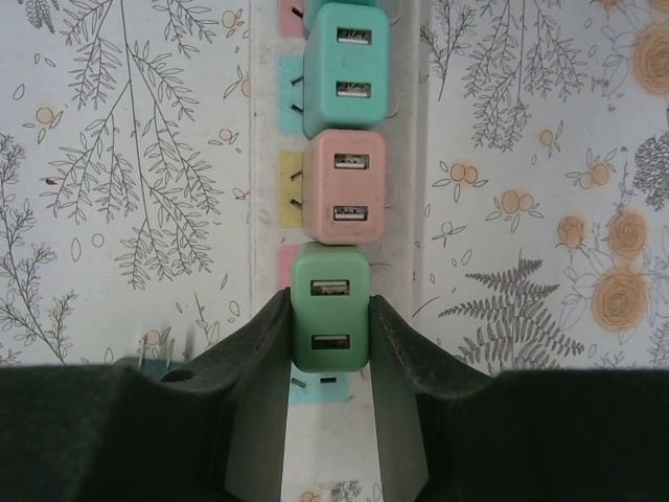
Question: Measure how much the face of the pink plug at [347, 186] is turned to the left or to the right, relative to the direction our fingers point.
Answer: 9° right

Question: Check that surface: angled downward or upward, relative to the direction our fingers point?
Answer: up

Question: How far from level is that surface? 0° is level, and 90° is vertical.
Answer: 4°

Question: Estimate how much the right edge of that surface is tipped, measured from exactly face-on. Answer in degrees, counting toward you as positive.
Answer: -8

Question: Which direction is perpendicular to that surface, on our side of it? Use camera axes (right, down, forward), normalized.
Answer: x=0.10, y=0.11, z=-0.99

